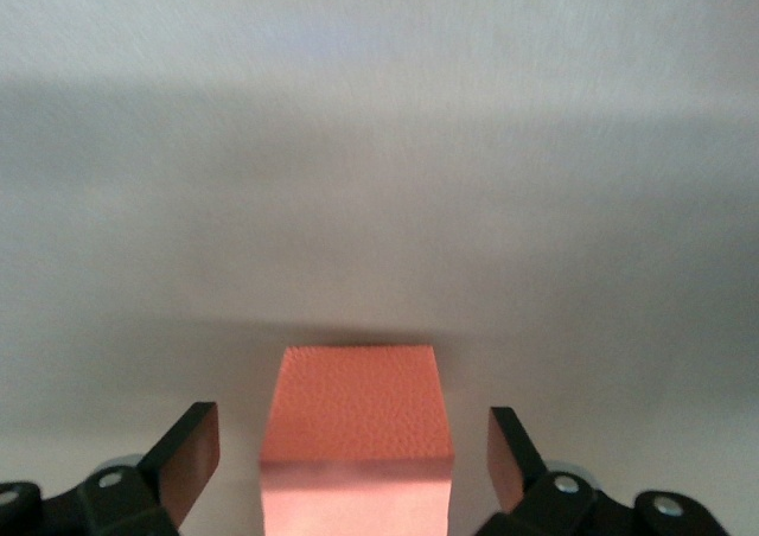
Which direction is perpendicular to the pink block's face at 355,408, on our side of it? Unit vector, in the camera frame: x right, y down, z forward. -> [0.02, -0.90, -0.44]
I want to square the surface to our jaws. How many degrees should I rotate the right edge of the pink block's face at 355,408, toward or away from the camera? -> Turn it 2° toward the camera
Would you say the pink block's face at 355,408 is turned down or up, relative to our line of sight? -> Up
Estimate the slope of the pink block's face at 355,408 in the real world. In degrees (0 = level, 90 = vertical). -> 87°
